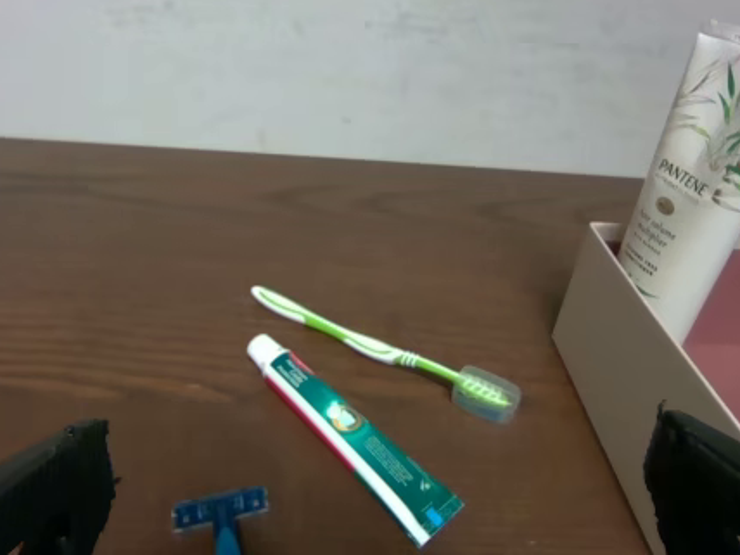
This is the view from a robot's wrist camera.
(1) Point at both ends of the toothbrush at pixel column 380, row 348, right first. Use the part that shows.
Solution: column 517, row 405 and column 249, row 293
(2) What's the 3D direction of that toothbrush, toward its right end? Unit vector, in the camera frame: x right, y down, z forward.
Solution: (0.87, 0.31, -0.39)
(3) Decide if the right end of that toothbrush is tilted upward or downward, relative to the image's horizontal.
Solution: downward
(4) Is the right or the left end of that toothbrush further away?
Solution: the left end
